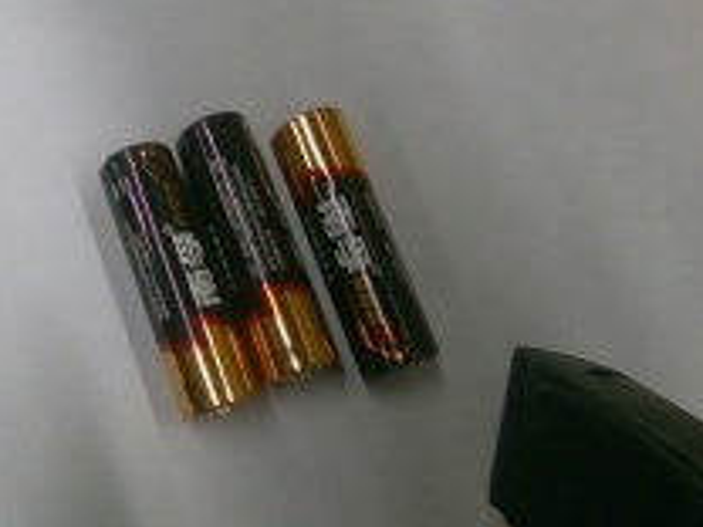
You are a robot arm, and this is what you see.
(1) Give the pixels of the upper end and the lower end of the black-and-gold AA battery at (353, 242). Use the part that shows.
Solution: (304, 114) and (400, 367)
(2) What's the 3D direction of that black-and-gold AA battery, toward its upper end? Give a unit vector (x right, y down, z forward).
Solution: [-0.35, -0.91, 0.21]
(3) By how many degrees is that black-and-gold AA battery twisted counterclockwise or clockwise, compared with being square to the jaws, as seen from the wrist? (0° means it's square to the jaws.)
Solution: CCW by 20 deg
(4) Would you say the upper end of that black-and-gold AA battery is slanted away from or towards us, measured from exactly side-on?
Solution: away
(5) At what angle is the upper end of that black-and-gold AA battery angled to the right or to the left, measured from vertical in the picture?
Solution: left by 21 deg
